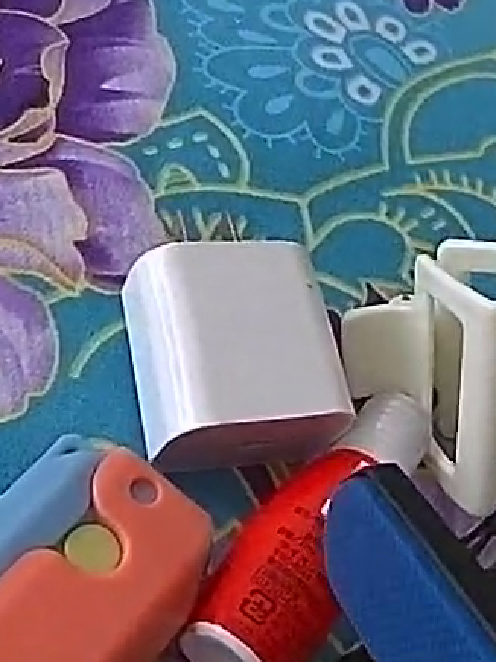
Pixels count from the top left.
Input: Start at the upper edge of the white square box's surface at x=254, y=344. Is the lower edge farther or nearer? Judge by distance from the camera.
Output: Nearer
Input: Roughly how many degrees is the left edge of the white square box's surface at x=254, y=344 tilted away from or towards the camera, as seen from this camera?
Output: Towards by 23°
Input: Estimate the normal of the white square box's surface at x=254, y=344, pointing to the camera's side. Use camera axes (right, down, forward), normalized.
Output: (0.35, -0.46, -0.82)
